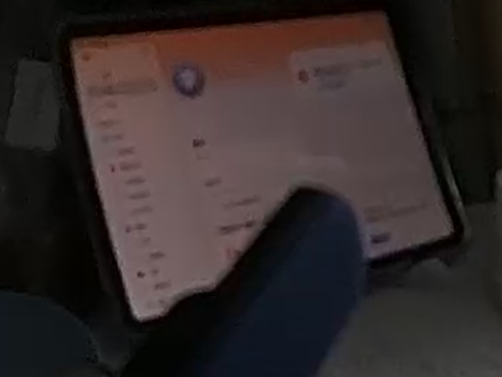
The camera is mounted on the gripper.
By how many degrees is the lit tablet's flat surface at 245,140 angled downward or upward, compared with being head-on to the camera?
Up by 14°.

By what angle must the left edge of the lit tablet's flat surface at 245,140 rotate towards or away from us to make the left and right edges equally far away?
Turn it away from us by 20°.

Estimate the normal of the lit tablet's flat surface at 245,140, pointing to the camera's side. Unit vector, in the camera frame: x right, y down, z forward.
(0.34, -0.18, -0.92)

